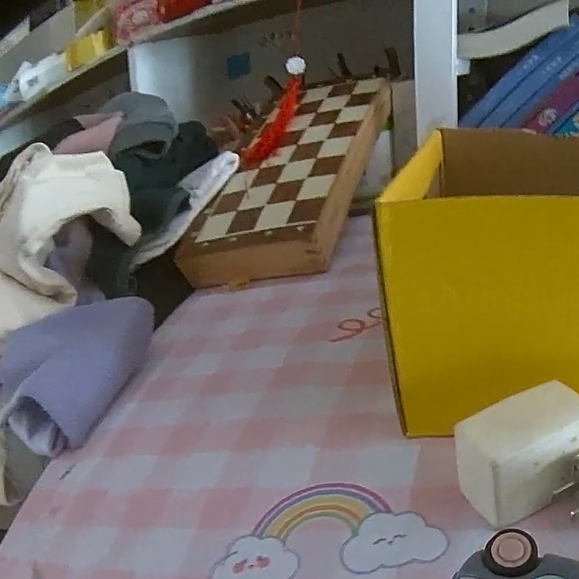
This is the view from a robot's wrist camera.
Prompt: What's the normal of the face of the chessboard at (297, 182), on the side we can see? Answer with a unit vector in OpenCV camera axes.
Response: (-0.37, -0.63, -0.69)

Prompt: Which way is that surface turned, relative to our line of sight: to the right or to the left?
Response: To the left.

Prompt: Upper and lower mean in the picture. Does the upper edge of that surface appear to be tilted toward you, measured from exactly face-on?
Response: No.

